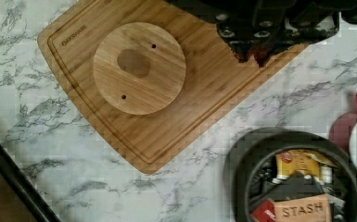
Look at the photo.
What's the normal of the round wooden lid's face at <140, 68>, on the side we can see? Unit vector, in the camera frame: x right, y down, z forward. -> (-0.10, -0.01, -1.00)
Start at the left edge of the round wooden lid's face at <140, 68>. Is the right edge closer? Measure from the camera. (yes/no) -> Yes.
